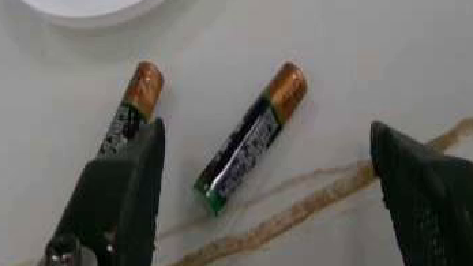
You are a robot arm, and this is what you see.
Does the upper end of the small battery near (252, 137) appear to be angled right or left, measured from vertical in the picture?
Right
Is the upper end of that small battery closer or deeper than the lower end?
Deeper
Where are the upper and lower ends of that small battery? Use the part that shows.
(301, 71) and (204, 202)
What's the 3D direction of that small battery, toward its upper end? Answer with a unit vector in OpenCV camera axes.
[0.67, -0.67, 0.31]
